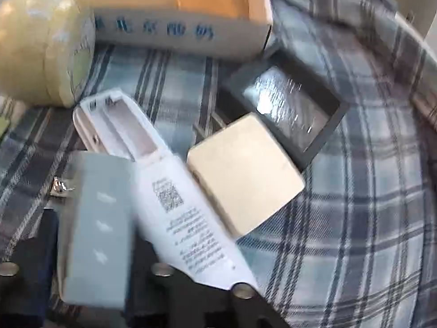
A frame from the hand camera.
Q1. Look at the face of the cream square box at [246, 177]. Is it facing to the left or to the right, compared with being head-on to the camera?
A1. right

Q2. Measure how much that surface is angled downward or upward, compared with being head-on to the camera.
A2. up by 23°

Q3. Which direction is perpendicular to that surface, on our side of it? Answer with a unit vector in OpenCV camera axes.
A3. [0.18, -0.42, -0.89]

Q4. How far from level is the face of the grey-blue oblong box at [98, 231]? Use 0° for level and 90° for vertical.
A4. 26°

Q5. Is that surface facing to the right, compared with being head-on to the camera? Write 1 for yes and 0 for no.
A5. 1

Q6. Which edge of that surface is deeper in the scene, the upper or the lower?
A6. upper

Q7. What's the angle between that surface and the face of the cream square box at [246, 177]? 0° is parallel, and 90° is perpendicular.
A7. 26°

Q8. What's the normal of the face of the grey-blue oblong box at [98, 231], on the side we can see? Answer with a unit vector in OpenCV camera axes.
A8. [0.50, -0.60, -0.63]

